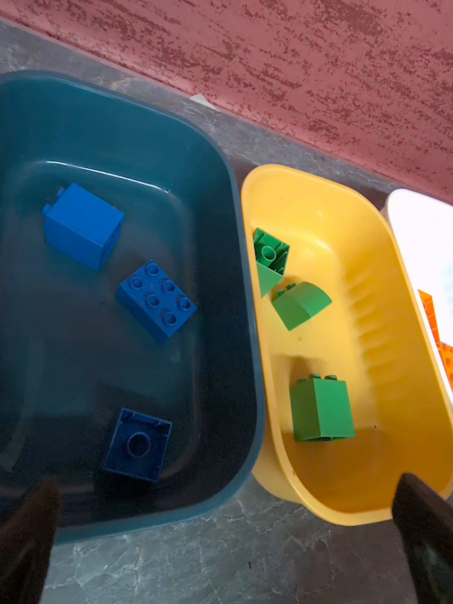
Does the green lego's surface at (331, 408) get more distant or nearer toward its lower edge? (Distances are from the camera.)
nearer

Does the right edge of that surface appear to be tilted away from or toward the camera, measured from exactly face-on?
away from the camera

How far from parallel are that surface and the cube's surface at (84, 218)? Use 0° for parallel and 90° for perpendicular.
1°

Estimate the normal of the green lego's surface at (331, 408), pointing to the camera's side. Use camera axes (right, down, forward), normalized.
(0.41, -0.40, -0.82)

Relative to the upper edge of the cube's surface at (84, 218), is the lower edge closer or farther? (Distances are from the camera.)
closer

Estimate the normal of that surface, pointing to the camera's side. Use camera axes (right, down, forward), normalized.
(0.41, -0.39, -0.82)

